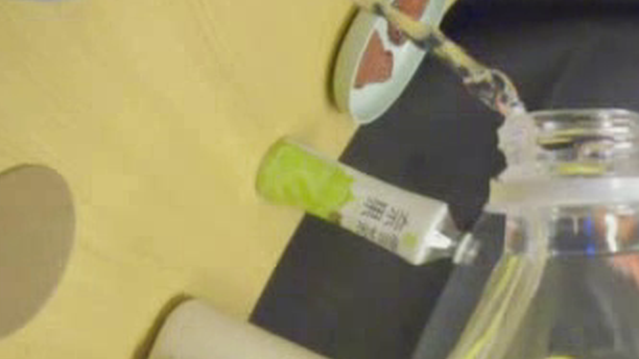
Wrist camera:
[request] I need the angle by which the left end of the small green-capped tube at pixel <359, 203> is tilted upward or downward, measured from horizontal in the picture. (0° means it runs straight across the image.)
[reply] 23° up
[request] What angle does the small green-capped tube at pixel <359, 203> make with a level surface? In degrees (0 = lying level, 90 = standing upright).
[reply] 84°
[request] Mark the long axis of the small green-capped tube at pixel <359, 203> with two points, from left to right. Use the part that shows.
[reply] <261, 162> and <457, 246>
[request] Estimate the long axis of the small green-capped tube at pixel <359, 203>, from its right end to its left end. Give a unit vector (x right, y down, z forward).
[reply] [-0.88, -0.43, 0.21]
